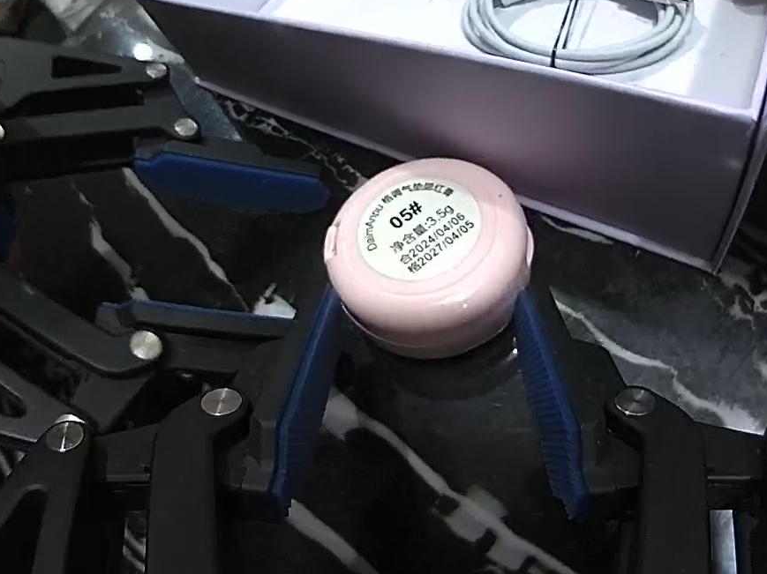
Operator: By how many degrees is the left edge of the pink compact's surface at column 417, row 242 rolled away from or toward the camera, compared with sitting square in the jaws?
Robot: Away from the camera by 12°.
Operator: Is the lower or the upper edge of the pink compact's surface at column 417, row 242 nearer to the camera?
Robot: The lower edge.
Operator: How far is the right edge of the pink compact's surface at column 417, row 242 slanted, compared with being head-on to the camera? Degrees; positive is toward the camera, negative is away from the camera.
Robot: 15
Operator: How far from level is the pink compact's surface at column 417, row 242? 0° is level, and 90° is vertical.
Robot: 7°.
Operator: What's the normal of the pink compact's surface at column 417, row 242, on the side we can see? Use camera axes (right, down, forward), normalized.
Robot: x=-0.28, y=-0.43, z=-0.86
